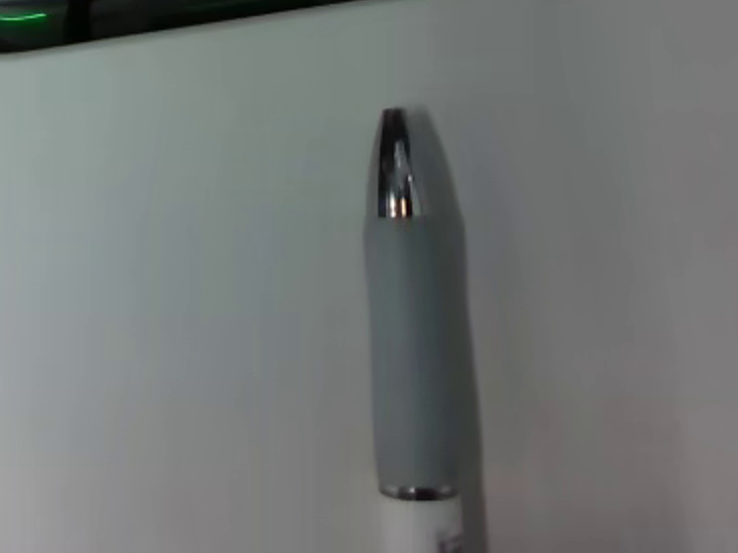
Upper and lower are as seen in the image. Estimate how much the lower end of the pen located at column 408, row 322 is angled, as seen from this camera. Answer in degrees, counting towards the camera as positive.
0
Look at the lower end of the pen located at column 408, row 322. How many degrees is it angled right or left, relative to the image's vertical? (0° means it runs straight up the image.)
4 degrees right
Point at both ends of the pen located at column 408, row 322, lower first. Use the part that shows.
column 425, row 552 and column 393, row 109
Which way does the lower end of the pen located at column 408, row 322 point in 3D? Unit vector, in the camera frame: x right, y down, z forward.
(0.04, 1.00, -0.03)
